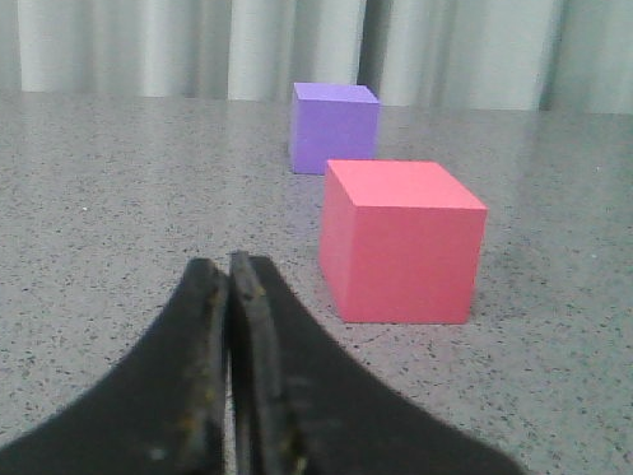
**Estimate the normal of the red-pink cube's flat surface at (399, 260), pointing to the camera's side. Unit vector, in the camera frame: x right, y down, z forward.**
[0.15, 0.45, -0.88]

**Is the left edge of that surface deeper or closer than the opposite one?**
closer

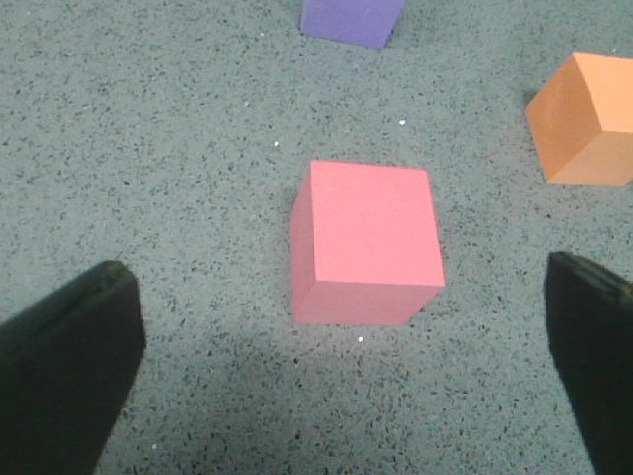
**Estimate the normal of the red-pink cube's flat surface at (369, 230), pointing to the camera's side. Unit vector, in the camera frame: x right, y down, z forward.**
[0.19, -0.40, -0.90]

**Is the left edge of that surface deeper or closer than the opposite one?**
closer

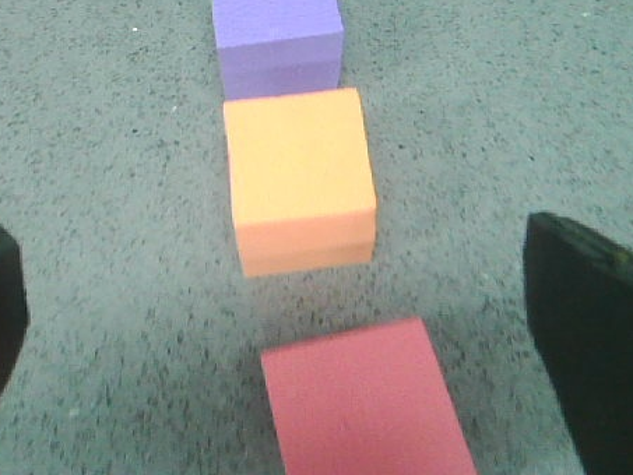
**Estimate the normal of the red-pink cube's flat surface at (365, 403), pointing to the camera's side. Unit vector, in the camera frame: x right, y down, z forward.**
[0.00, -0.36, -0.93]

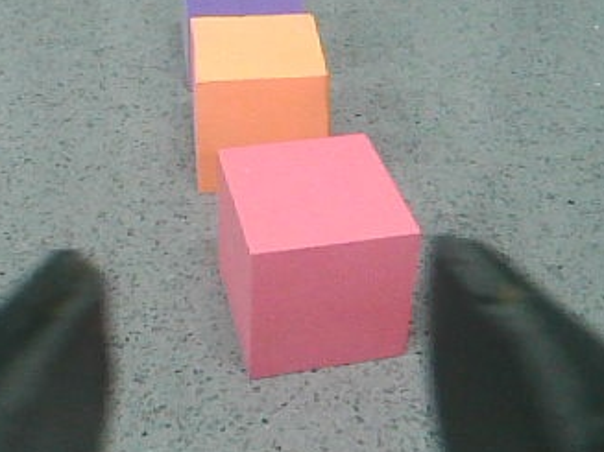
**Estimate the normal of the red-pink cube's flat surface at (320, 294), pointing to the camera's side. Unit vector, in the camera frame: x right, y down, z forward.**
[0.23, 0.64, -0.73]

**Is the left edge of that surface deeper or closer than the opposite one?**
closer

